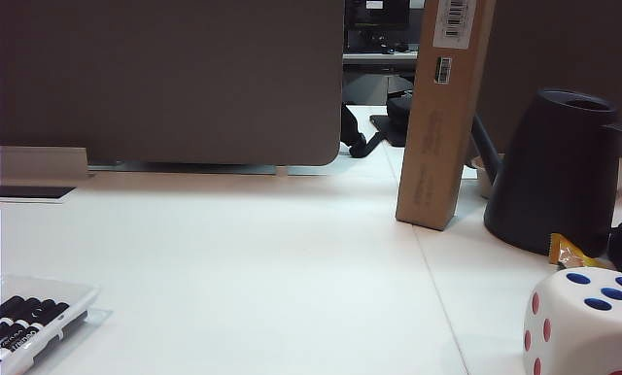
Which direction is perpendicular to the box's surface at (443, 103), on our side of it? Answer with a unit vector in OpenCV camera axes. x=-0.49, y=0.38, z=-0.78
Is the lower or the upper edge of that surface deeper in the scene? lower
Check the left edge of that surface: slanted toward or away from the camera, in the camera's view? away
